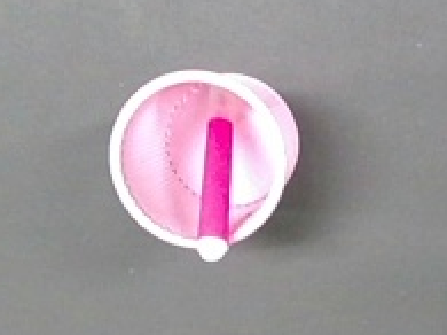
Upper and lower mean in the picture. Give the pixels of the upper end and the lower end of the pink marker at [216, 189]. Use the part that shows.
[221, 117] and [212, 260]
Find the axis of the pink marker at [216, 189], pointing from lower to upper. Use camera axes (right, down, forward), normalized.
(0.05, -0.70, 0.72)
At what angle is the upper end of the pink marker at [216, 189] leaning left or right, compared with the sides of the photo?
right by 4°
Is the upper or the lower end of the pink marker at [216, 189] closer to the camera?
lower
